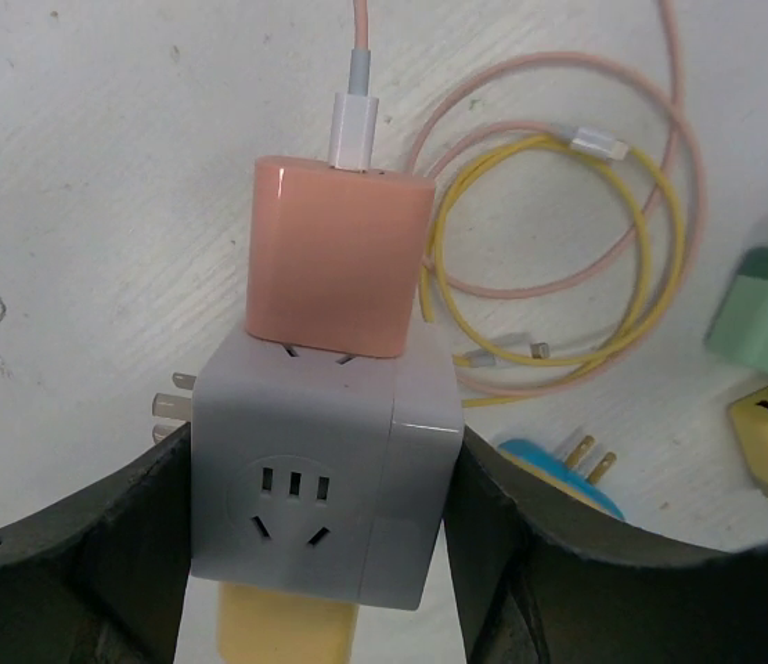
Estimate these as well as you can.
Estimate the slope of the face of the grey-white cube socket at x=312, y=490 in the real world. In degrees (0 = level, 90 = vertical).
8 deg.

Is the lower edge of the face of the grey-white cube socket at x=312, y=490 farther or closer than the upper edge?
Farther.

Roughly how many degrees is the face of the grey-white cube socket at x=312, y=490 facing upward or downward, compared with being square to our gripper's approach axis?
Upward by 29 deg.

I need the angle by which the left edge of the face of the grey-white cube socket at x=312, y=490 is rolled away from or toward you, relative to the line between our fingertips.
Away from me by 3 deg.

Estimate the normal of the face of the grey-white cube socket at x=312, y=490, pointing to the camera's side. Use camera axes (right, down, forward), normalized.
x=0.01, y=0.32, z=-0.95

